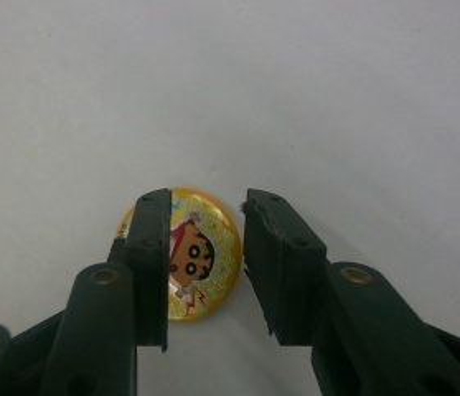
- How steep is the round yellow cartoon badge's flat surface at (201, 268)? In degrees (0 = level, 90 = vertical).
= 10°.
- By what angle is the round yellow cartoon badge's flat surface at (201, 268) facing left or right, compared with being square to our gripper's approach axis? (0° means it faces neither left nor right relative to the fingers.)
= Right by 1°.
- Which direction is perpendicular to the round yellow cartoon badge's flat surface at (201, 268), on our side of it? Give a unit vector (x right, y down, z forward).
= (0.17, -0.06, -0.98)
